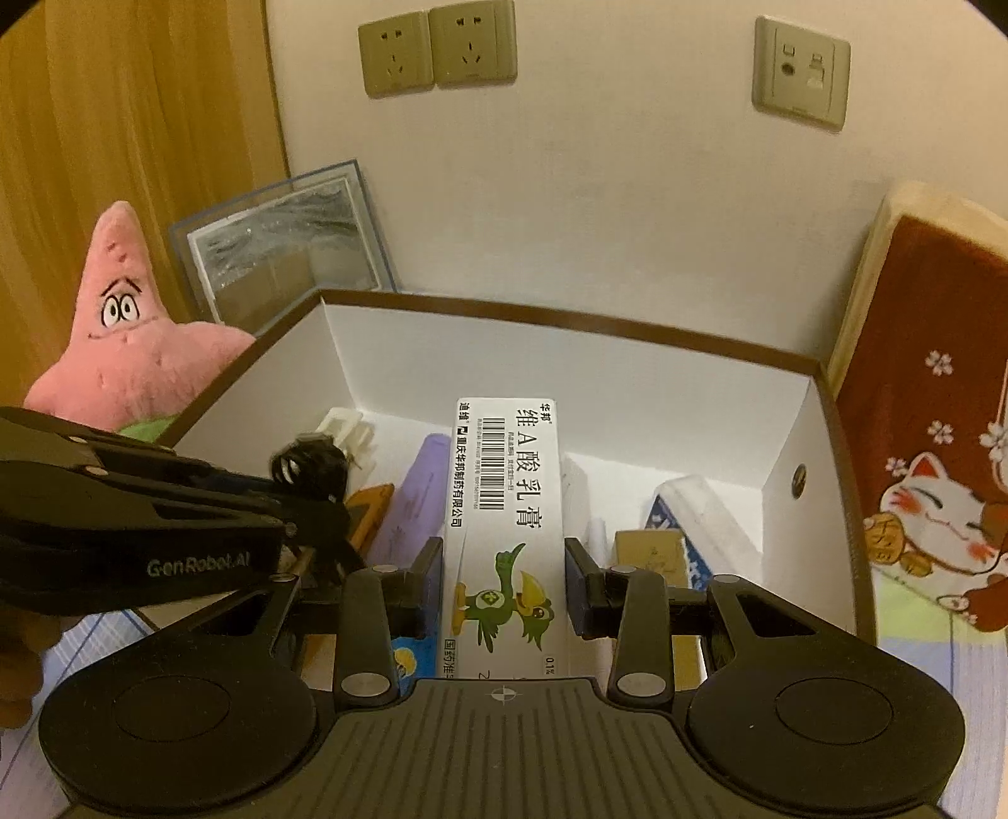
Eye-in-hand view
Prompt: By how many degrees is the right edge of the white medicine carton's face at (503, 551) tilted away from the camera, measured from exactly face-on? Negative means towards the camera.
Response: 0

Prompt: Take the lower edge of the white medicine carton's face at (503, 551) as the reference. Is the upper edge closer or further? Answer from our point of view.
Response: Further.

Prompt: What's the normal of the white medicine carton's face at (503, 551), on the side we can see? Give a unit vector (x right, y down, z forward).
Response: (0.00, -0.62, -0.79)

